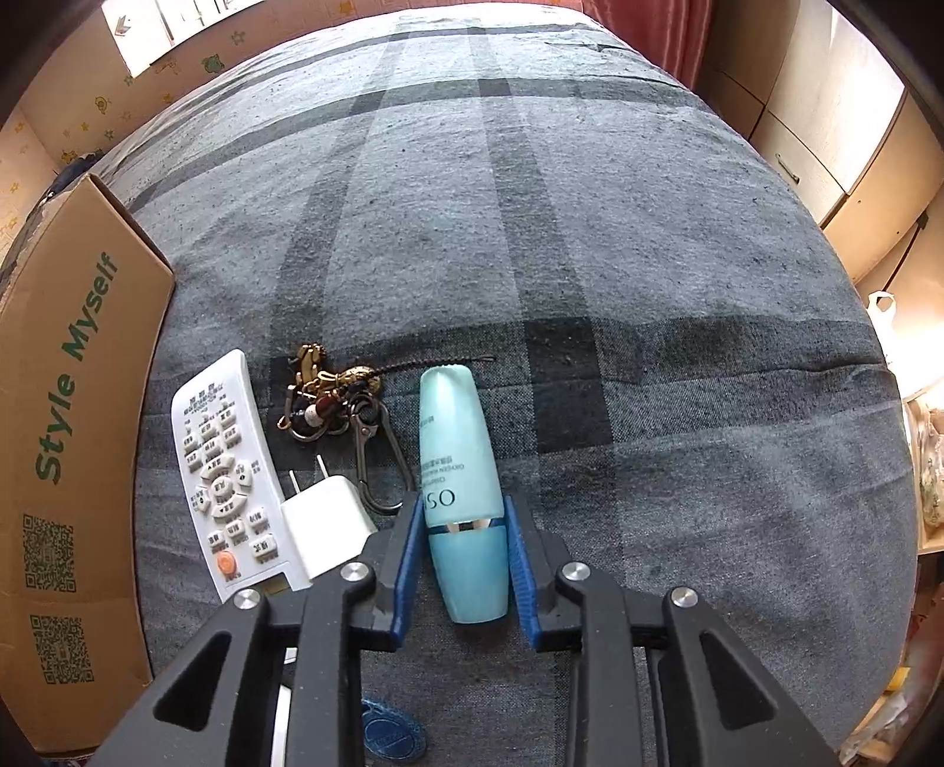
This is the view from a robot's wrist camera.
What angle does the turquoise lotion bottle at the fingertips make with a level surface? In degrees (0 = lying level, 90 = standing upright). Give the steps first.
Ends: lower x=473, y=623; upper x=448, y=365
Axis, upper to lower (right, down, forward): x=0.11, y=0.91, z=-0.40
Up: x=-0.07, y=-0.39, z=-0.92
Result: 0°
